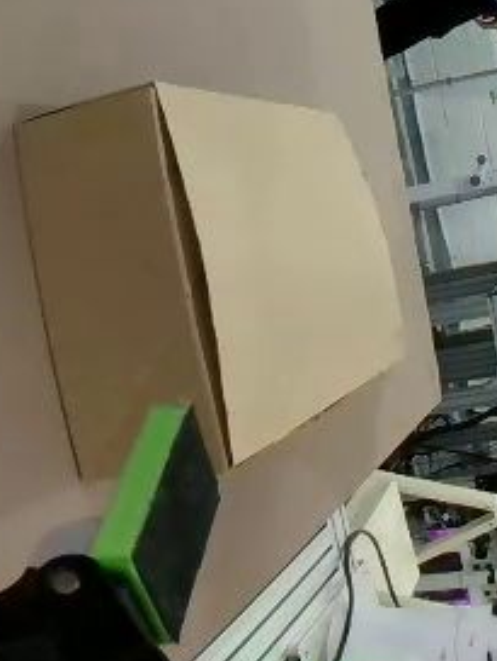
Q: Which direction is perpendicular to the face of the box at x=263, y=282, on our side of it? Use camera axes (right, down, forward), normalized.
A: x=0.88, y=-0.15, z=-0.44
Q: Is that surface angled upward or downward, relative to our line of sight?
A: up
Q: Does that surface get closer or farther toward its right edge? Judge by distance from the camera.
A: farther
